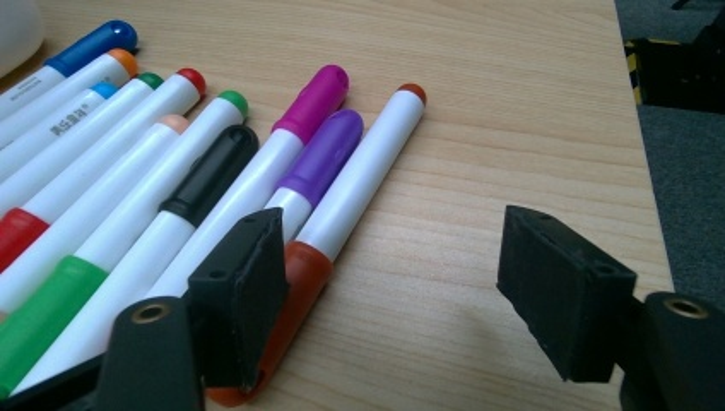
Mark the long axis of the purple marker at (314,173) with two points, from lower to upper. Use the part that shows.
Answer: (273,235) and (355,111)
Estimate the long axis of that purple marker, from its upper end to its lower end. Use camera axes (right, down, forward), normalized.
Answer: (-0.43, 0.78, -0.46)
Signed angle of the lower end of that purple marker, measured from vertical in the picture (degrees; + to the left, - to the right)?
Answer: 34
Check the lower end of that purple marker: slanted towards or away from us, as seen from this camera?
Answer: towards
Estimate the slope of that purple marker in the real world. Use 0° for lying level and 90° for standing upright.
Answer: 2 deg
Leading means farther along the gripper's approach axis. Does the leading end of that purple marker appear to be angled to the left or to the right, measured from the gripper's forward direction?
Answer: right
